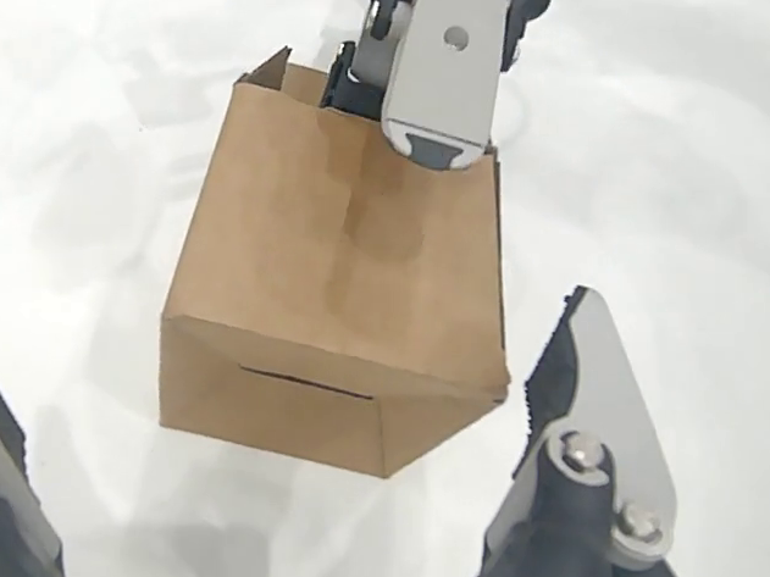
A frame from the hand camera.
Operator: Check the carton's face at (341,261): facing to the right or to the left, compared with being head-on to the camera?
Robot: Right
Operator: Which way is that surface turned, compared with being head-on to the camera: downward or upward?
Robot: Up
